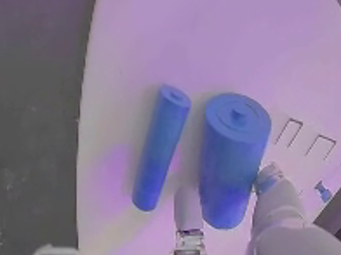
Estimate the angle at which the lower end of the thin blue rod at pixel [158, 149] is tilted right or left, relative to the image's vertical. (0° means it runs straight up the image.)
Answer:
16 degrees left
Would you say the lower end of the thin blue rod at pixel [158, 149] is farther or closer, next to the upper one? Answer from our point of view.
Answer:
farther
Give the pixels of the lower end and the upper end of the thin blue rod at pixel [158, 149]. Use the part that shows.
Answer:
[142, 210] and [177, 89]
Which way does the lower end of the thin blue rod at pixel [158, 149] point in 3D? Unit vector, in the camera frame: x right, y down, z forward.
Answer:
(-0.33, 0.83, 0.45)
